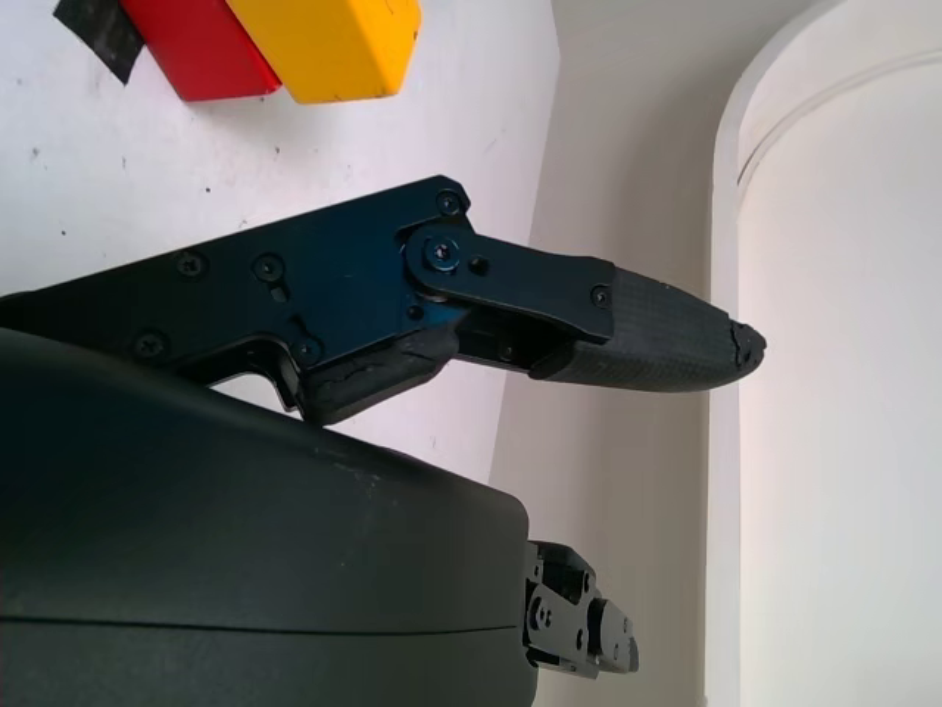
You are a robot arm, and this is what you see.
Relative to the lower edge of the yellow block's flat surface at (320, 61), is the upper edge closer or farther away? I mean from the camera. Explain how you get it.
Normal (right, down, forward): [-0.25, 0.89, -0.39]
Result: closer

